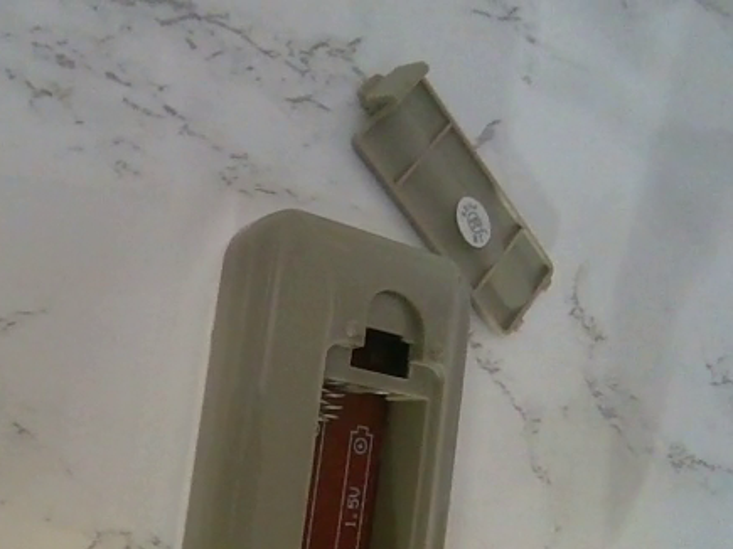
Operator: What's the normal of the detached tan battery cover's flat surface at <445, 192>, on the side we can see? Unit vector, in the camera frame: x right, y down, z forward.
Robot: (0.61, -0.18, -0.77)
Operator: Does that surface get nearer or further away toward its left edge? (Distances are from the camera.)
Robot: Nearer
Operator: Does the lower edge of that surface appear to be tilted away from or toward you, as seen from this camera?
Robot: Toward
